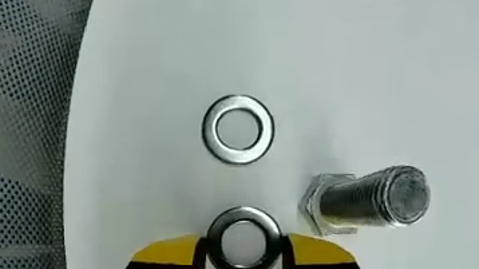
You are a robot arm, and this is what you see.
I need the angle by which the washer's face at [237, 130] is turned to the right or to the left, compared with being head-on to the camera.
1° right
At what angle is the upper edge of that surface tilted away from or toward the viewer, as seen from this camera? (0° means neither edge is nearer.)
17° away
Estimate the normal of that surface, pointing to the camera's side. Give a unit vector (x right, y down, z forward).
(0.03, -0.28, -0.96)
